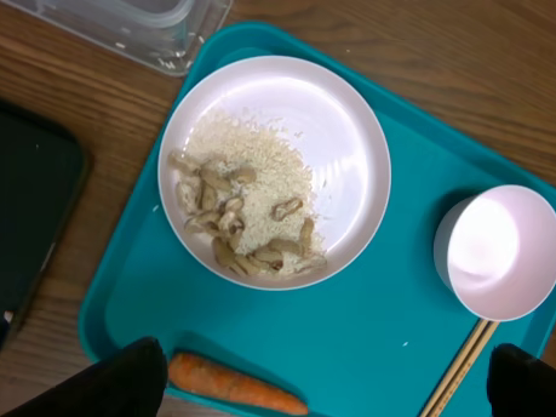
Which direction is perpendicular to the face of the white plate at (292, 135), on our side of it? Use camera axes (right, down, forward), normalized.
(0.14, 0.02, -0.99)
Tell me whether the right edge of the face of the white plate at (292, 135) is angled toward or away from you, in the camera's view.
away
